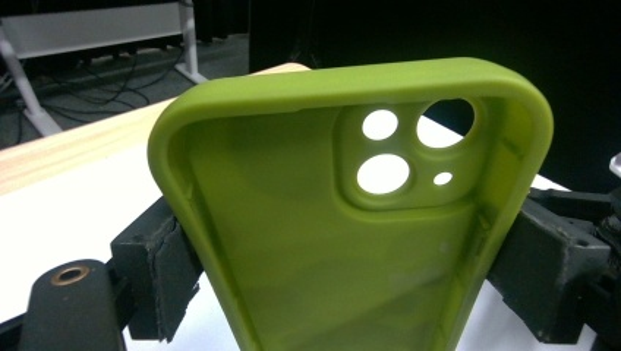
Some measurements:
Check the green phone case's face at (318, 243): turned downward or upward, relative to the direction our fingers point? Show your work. Normal (right, down, forward): x=0.03, y=0.52, z=-0.86
Fingers: x=0.00, y=-0.32, z=0.95
Result: downward
